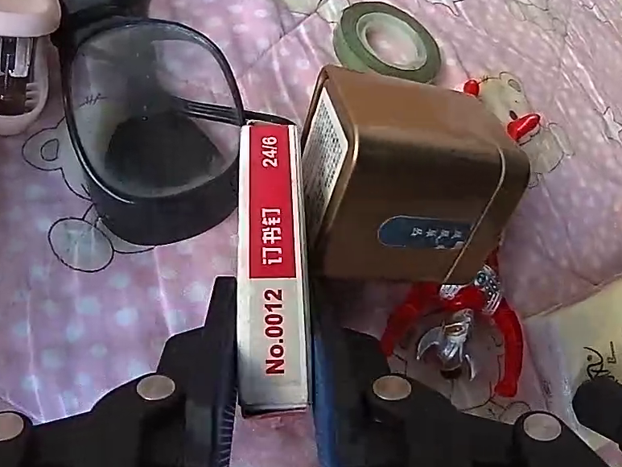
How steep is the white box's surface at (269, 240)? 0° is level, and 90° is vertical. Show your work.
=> Normal (right, down, forward): [0.10, -0.42, -0.90]
Up: [0.33, -0.37, -0.87]
Result: 14 degrees
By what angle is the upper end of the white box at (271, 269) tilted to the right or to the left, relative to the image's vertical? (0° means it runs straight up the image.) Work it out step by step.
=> Ends: upper (268, 123); lower (274, 413)
Result: 1 degree to the left
